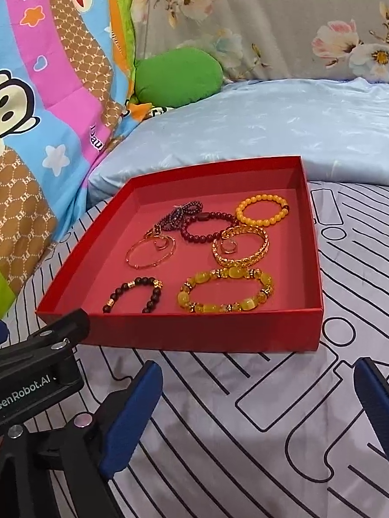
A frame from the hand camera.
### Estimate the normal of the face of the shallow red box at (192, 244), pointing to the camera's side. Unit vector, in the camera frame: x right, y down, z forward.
[-0.28, -0.72, -0.63]

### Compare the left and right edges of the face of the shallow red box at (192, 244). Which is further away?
left

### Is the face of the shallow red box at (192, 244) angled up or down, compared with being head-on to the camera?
up

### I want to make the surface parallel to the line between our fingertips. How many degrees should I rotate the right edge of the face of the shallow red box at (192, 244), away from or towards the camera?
turn it away from the camera by 7°

